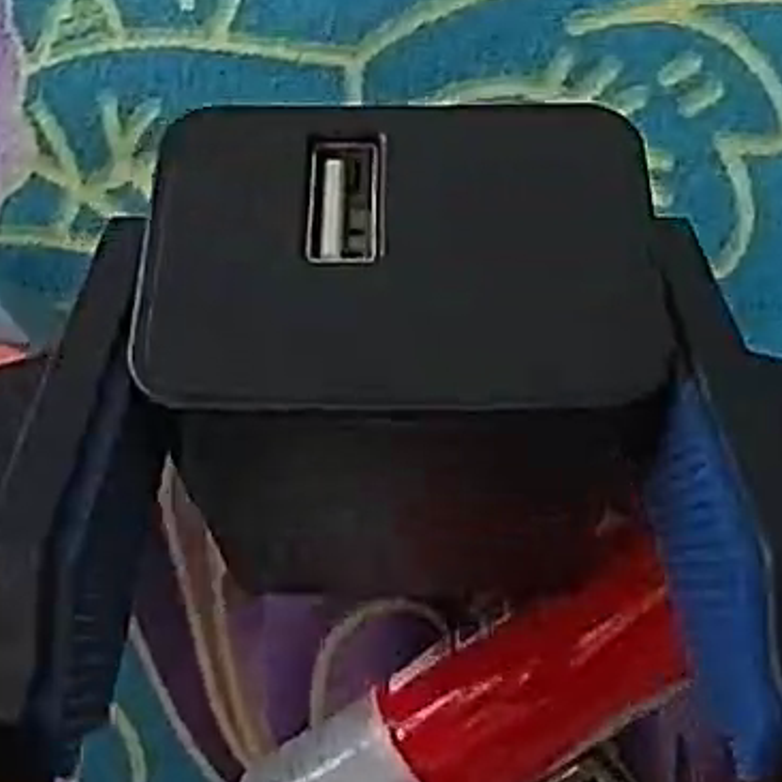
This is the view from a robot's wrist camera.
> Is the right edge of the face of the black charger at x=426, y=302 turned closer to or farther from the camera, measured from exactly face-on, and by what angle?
farther from the camera by 5°
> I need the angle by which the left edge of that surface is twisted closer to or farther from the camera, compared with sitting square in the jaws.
closer to the camera by 2°
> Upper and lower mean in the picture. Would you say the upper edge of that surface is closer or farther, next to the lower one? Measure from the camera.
farther
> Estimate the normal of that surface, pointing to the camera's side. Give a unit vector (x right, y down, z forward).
(0.05, -0.51, -0.86)
